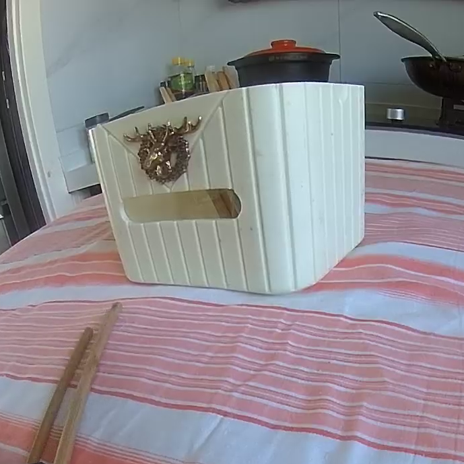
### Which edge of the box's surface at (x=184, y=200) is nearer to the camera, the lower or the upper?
The upper edge.

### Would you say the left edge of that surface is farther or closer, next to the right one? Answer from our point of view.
Farther.

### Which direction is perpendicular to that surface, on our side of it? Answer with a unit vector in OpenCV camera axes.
[-0.54, 0.34, -0.77]

